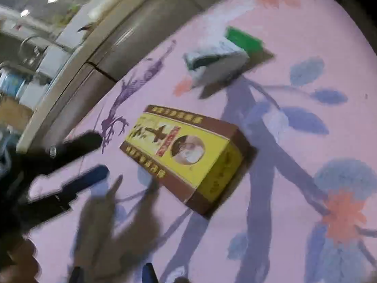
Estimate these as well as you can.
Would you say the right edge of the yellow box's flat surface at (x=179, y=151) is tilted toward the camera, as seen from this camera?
Yes.
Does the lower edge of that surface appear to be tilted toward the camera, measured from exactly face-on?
Yes.
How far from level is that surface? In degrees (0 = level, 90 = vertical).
4 degrees.
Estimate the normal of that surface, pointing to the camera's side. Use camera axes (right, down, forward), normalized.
x=-0.54, y=-0.54, z=-0.64
